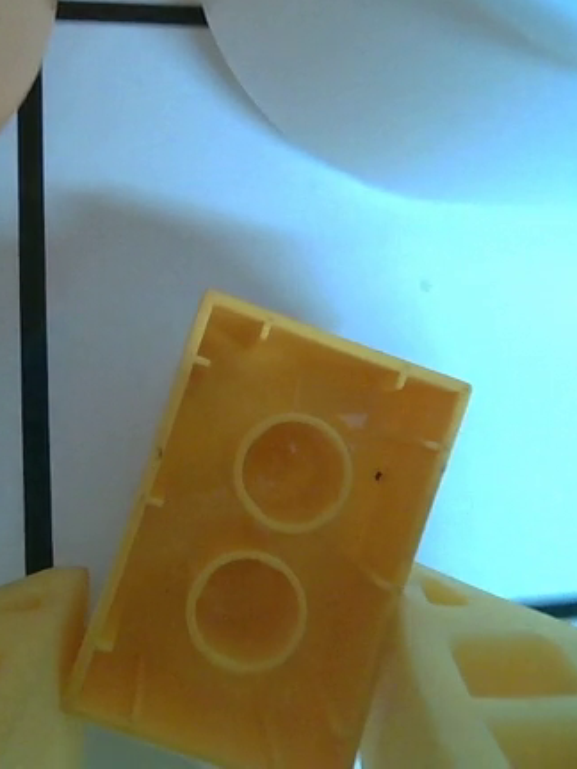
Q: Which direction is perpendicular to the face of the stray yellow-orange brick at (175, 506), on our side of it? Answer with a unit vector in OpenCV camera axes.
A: (0.12, -0.03, -0.99)
